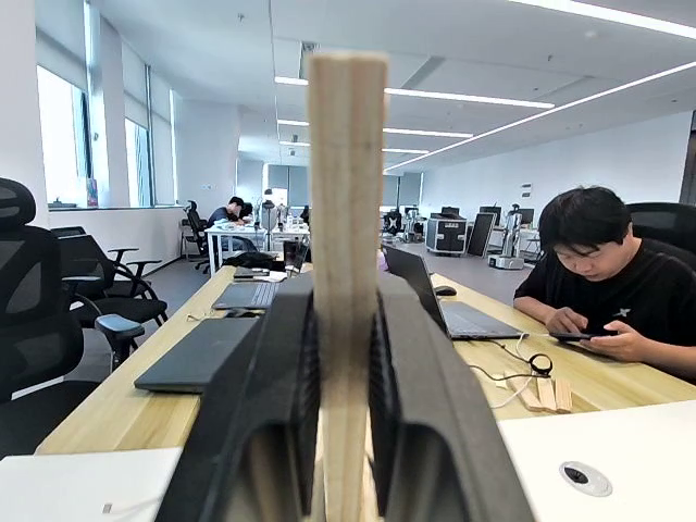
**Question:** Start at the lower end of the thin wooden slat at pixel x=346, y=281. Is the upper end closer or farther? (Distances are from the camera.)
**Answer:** Closer

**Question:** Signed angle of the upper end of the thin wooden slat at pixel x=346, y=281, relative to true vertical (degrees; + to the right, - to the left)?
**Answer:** -1

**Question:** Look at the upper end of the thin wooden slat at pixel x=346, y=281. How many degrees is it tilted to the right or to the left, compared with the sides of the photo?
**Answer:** 1° right

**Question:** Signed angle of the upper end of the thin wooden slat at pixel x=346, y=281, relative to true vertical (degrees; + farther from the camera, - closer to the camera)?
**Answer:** -14

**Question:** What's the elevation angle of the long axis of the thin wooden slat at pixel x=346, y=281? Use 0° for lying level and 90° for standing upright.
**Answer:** 76°

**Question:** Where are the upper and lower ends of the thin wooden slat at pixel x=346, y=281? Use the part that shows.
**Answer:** x=351, y=53 and x=341, y=521

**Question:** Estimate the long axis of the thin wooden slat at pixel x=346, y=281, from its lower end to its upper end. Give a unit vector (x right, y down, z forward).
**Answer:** (0.02, -0.92, -0.39)

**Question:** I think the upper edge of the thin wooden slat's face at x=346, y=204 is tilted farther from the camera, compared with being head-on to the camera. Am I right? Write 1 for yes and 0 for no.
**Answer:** 0

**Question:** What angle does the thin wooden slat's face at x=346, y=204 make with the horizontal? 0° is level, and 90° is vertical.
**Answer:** 75°

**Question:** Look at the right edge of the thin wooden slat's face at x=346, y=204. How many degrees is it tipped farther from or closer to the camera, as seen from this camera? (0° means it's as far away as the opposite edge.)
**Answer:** 3° farther

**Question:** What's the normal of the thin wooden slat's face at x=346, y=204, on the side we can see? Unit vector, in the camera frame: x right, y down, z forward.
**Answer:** (0.06, 0.40, -0.91)

